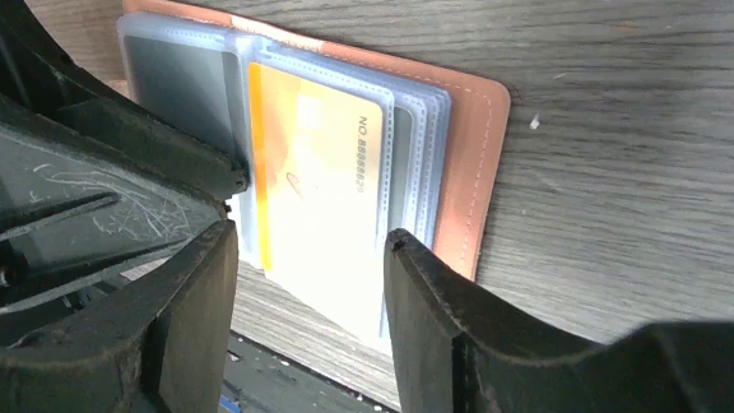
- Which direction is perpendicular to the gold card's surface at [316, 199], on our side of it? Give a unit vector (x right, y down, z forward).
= (-0.58, 0.43, -0.69)
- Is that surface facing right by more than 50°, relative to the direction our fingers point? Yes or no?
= No
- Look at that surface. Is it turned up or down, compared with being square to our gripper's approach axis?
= Up
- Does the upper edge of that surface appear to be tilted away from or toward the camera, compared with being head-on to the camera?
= Toward
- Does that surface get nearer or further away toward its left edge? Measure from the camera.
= Further away
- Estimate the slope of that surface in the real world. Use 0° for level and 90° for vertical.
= 0°
